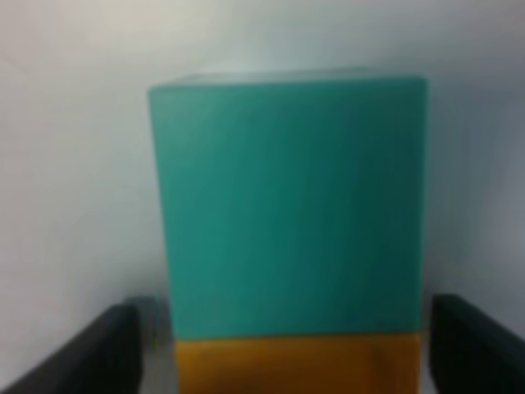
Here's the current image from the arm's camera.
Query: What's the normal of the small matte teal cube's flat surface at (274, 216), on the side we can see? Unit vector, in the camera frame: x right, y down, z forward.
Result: [0.03, 0.26, -0.97]
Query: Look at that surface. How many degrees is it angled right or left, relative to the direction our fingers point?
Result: Right by 1 deg.
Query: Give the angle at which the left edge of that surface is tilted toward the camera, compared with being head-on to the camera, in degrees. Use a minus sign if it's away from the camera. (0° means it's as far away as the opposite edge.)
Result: 3
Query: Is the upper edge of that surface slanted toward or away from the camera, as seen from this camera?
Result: Toward.
